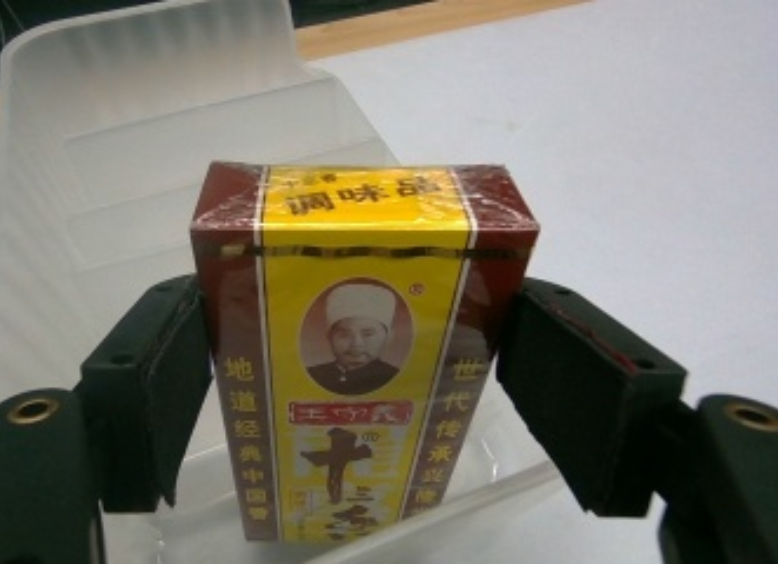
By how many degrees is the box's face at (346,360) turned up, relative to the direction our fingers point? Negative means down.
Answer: -15
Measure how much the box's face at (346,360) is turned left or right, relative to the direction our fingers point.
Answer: 0°
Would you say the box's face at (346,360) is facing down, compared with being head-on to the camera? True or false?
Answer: true
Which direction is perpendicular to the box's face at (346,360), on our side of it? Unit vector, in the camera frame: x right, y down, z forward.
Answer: (0.14, 0.54, -0.83)
